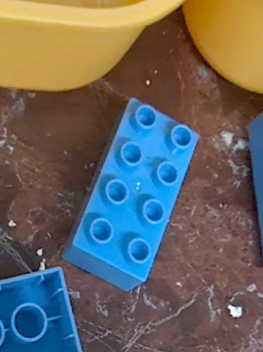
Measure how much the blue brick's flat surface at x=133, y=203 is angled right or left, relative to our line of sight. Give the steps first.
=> Normal (right, down, forward): (0.34, -0.35, -0.87)
Result: right by 21 degrees
